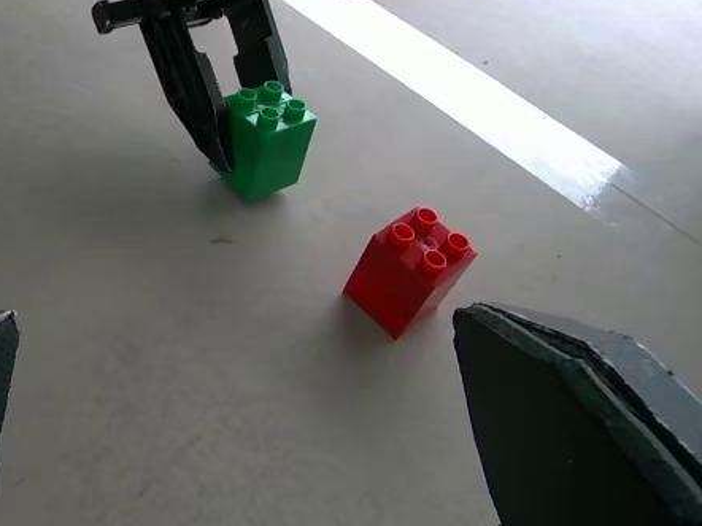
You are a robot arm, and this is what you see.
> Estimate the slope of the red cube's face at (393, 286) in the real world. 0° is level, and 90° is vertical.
90 degrees.
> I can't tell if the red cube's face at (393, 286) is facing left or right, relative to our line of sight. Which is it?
Left.
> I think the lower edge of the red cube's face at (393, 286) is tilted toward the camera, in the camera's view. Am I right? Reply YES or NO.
NO
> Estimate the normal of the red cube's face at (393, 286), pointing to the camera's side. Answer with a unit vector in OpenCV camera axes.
[-0.61, 0.45, -0.65]
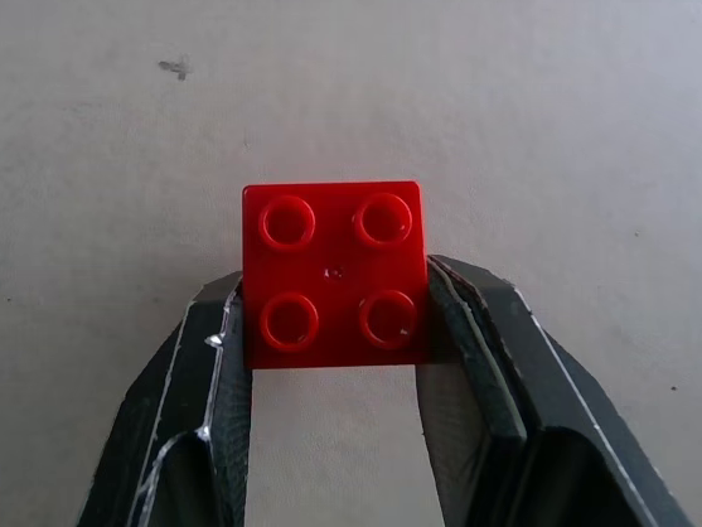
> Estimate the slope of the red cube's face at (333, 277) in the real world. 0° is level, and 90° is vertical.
10 degrees.
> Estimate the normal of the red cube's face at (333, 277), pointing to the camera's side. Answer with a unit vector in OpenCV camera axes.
[0.09, -0.03, -1.00]
